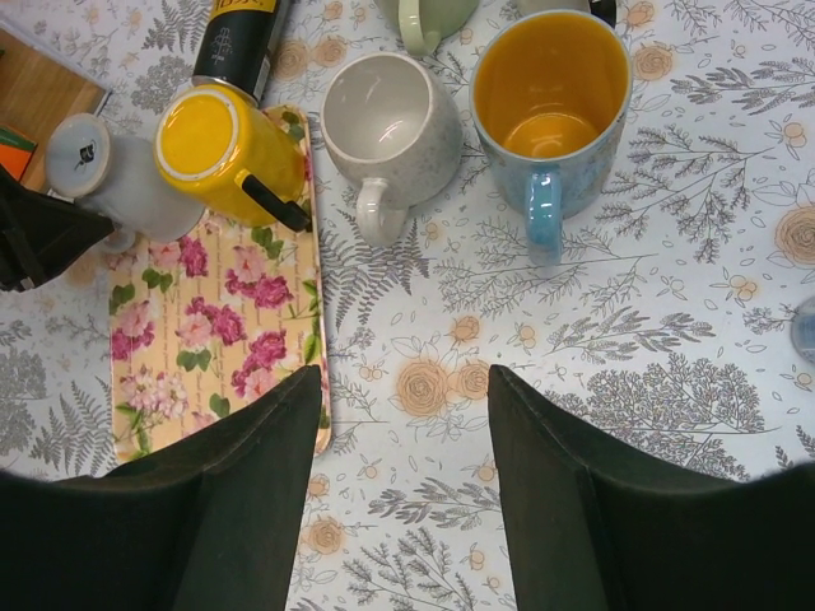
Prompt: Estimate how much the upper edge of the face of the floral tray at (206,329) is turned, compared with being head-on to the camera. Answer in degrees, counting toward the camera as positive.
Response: -5

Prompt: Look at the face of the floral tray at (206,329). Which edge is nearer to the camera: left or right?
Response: Right

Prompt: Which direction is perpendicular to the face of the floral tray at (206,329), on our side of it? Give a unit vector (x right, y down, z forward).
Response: [-0.28, -0.11, -0.95]

